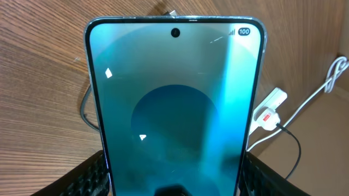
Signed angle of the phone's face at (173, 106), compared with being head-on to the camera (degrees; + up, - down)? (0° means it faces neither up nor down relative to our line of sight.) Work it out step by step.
Normal (right, down, forward): [0.01, 0.33, -0.94]
Result: -22

